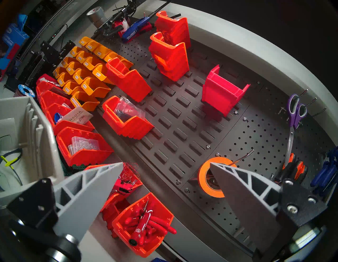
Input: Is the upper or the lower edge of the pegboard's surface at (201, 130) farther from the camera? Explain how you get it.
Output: Normal (right, down, forward): (-0.20, -0.21, -0.96)
Result: upper
